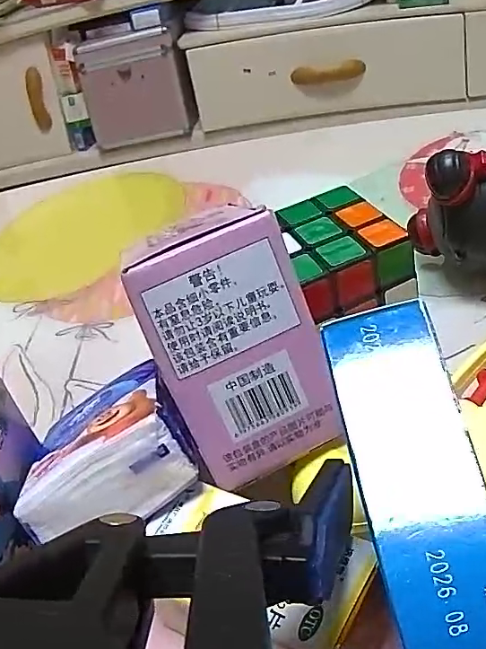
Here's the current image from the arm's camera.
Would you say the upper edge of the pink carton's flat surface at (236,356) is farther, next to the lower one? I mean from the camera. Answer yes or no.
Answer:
no
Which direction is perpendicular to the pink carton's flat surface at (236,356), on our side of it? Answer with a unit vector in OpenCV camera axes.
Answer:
x=0.18, y=0.25, z=-0.95
